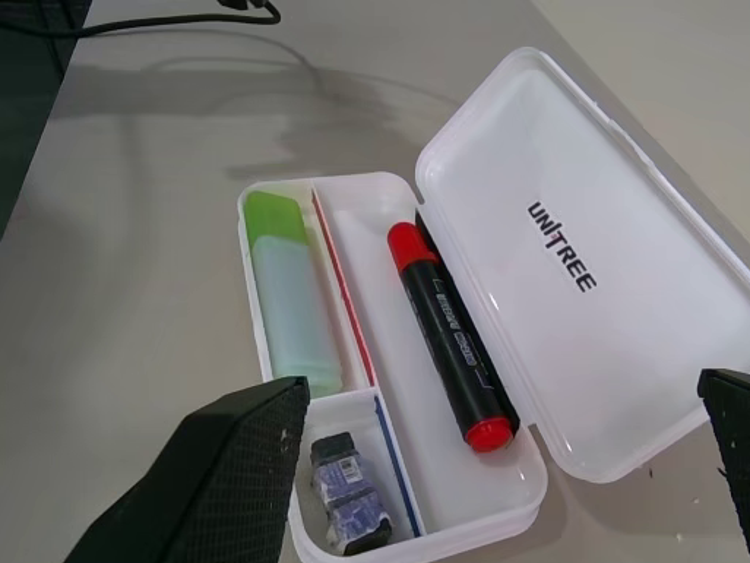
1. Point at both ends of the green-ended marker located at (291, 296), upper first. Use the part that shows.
(266, 189) and (314, 398)
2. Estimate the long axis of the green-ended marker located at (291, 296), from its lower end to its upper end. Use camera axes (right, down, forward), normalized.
x=-0.24, y=-0.73, z=0.63
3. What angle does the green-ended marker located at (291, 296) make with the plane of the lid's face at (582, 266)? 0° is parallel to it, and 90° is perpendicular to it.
2 degrees
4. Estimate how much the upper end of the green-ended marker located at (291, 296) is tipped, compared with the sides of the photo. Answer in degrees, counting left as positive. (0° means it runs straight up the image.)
13
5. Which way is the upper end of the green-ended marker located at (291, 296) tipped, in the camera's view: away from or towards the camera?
away
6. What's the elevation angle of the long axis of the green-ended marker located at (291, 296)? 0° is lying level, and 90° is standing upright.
4 degrees
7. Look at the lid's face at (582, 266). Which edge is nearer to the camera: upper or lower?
lower
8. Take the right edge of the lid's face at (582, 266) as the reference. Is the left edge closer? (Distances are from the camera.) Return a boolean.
false
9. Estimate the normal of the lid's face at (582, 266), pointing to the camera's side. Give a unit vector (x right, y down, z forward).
x=-0.75, y=-0.30, z=-0.59
